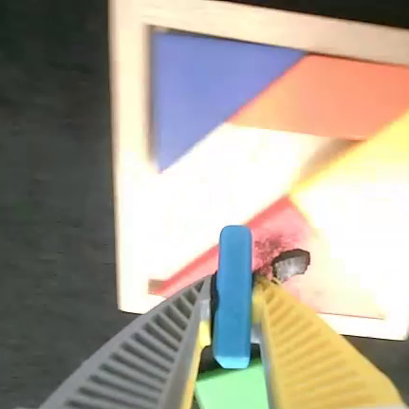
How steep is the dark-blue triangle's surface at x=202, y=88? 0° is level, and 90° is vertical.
3°
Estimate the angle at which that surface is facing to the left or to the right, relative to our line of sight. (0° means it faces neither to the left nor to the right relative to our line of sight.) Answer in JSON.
{"direction": "left", "degrees": 4}
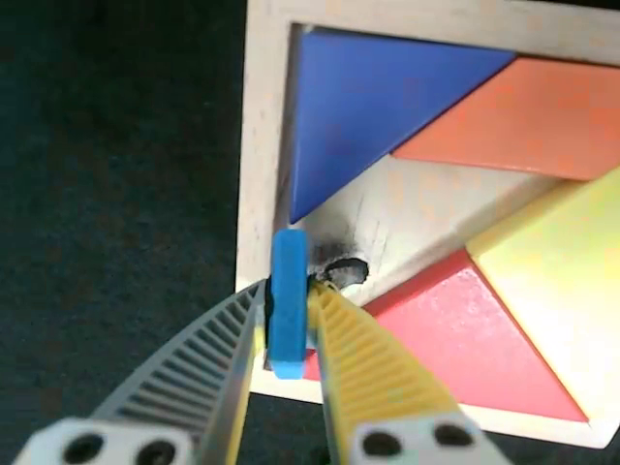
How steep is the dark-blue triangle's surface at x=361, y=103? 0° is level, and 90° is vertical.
3°
